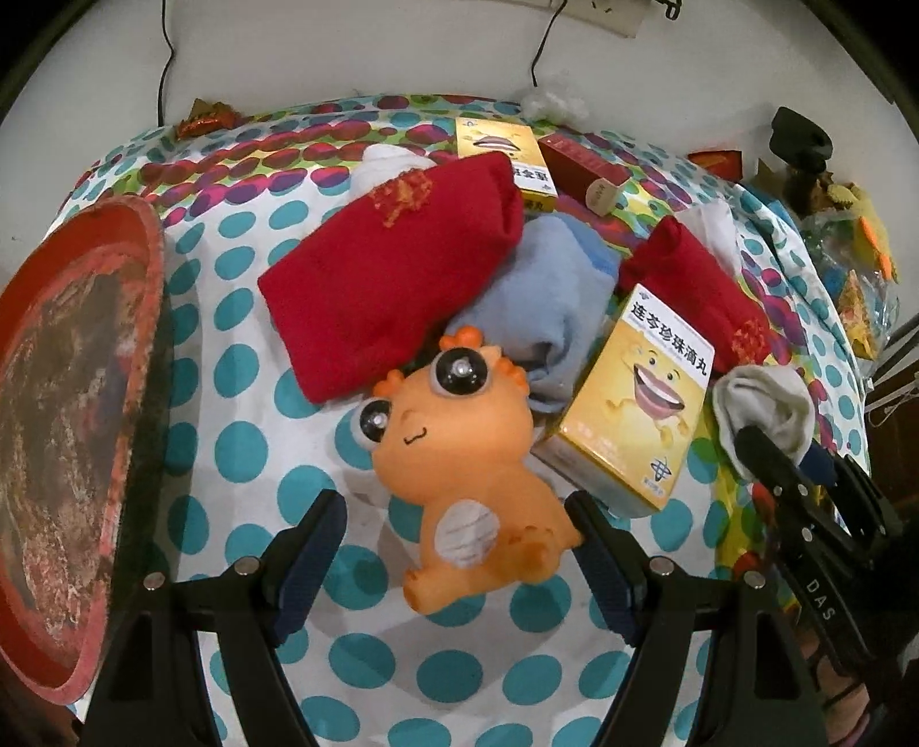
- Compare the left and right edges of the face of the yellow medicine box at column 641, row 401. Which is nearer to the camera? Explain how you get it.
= Normal (right, down, forward): (0.14, -0.39, -0.91)
Result: The left edge.
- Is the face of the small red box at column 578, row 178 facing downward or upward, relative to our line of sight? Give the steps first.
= Normal (right, down, forward): (-0.65, 0.66, -0.38)
Result: Downward.
